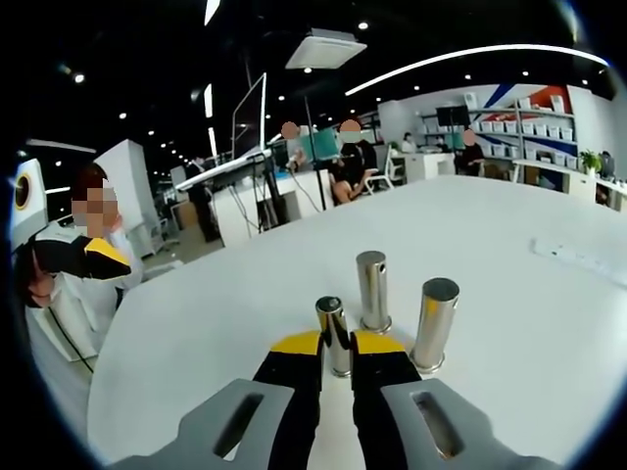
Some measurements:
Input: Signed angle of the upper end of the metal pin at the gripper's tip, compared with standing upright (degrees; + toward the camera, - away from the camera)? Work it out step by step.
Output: Ends: upper (325, 296); lower (345, 377)
Axis, lower to upper (right, down, forward): (-0.21, -0.95, -0.23)
Up: (-0.20, -0.92, -0.34)
Result: -7
